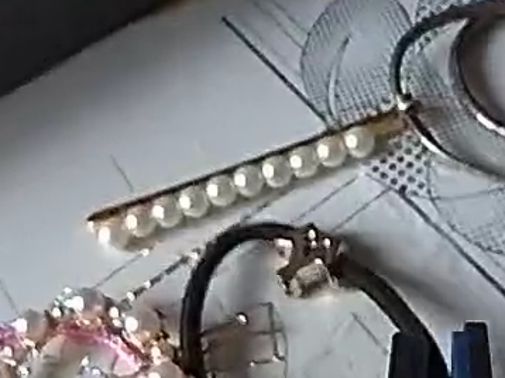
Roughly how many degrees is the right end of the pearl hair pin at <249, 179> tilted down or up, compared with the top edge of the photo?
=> 20 degrees up
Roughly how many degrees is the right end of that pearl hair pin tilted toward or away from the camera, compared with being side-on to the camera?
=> 3 degrees toward the camera
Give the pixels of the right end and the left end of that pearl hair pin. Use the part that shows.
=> <408, 123> and <91, 236>
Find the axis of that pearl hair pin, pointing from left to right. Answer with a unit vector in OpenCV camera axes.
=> (0.94, -0.34, -0.06)
